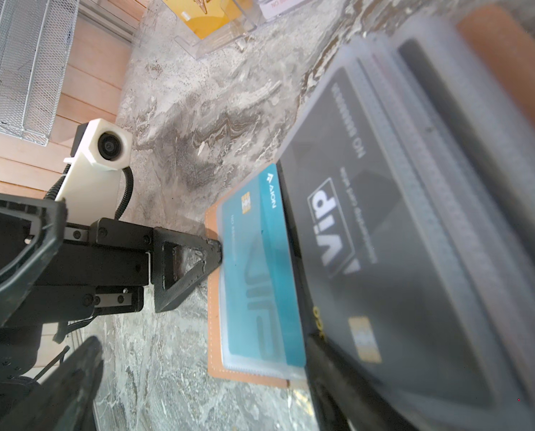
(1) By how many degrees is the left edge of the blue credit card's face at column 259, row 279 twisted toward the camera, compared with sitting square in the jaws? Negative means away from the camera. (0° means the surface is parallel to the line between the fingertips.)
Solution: -61
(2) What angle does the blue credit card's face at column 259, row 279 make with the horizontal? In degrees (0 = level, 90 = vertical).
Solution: 5 deg
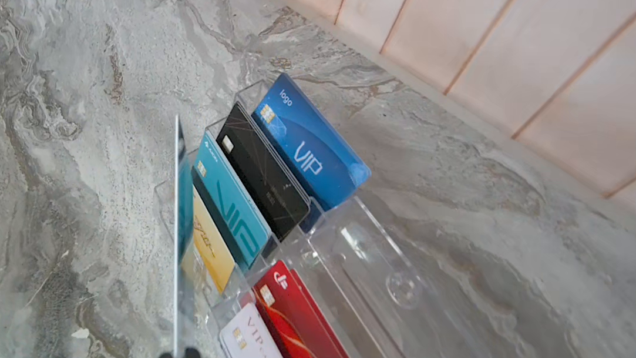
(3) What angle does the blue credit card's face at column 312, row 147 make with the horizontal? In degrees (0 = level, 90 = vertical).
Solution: 53 deg
